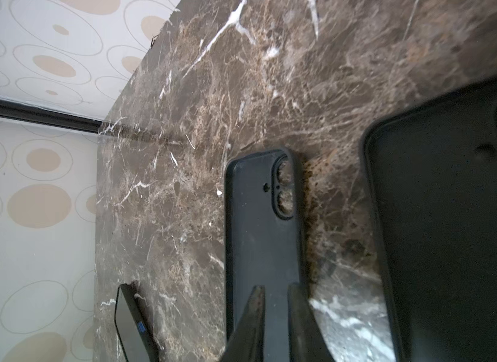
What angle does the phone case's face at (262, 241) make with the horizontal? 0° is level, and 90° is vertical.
0 degrees
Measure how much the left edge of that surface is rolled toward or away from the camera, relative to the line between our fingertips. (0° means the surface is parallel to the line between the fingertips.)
41 degrees away
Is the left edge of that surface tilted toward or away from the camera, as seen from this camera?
away
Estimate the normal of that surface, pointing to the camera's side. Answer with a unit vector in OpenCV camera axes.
(-0.75, -0.04, -0.66)
